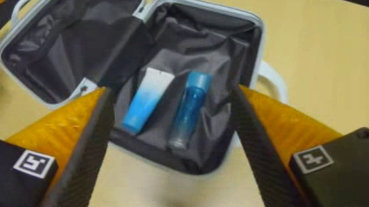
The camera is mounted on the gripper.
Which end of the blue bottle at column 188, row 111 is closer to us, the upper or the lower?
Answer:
lower
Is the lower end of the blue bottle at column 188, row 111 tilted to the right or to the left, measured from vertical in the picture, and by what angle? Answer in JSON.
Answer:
{"direction": "left", "degrees": 19}
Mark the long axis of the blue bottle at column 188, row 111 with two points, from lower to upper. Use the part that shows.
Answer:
column 175, row 149 and column 201, row 72
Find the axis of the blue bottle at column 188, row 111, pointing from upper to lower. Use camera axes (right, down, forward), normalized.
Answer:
(-0.27, 0.92, -0.30)
